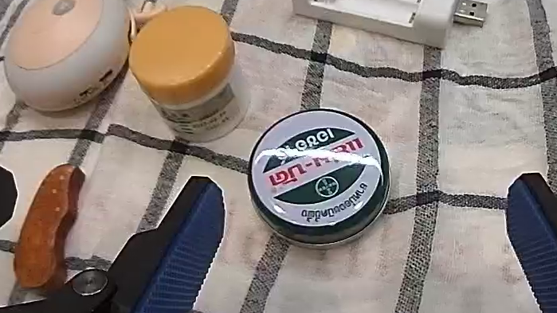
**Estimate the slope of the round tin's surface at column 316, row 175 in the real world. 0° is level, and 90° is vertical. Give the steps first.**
Normal (right, down, forward): x=-0.17, y=-0.44, z=-0.88
Up: x=-0.17, y=-0.46, z=-0.87
Result: 1 degree

